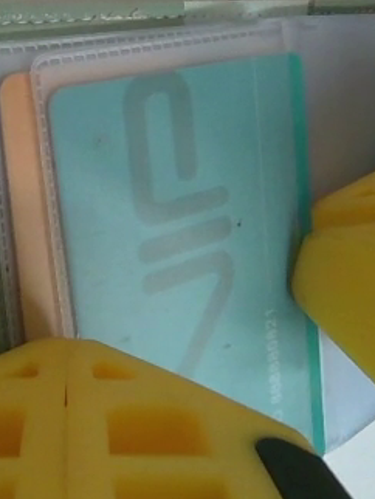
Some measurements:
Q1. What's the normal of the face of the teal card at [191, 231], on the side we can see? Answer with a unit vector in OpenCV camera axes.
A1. [0.69, 0.17, -0.71]

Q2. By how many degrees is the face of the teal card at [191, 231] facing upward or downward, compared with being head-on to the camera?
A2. downward by 11°

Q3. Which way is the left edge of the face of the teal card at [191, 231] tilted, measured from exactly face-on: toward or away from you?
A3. toward me

